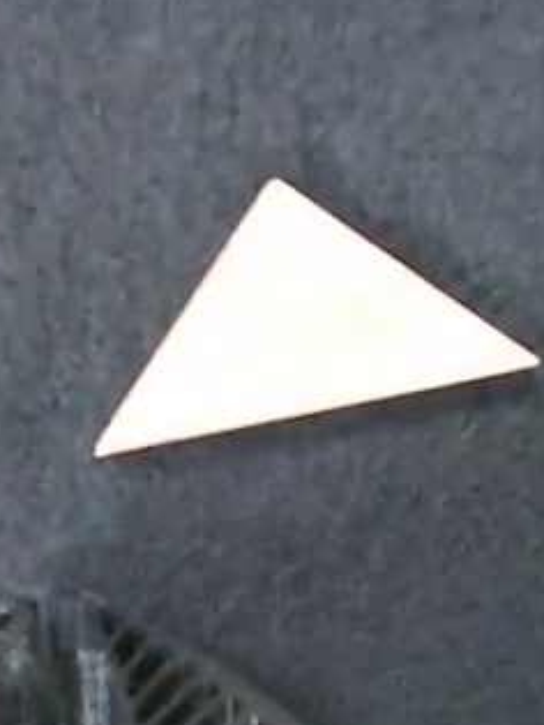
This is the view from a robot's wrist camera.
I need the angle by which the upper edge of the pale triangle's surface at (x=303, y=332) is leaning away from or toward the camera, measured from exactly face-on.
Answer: toward by 2°
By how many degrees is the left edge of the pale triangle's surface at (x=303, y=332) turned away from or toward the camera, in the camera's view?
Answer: toward by 8°
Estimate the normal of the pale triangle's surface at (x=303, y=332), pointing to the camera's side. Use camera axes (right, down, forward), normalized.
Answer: [0.11, 0.07, -0.99]
